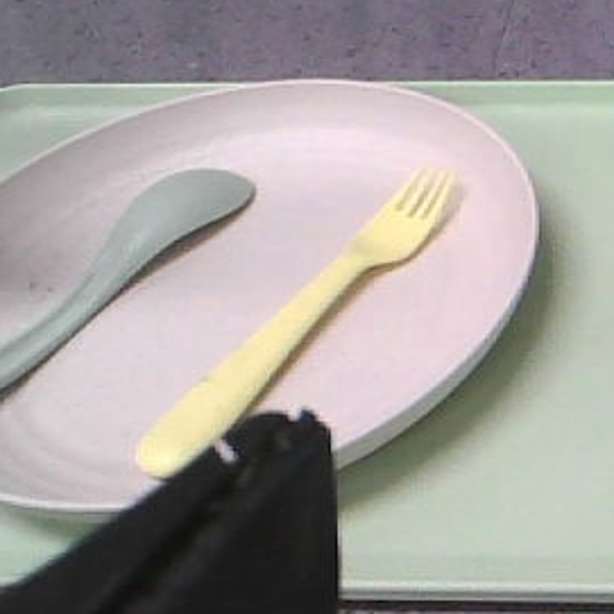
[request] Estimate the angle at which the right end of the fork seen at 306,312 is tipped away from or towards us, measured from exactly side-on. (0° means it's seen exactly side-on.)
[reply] 28° away from us.
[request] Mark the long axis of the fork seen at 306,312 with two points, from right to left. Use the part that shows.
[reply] 451,172 and 144,469
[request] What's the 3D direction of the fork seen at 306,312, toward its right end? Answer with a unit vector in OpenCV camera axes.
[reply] x=0.63, y=-0.63, z=0.46
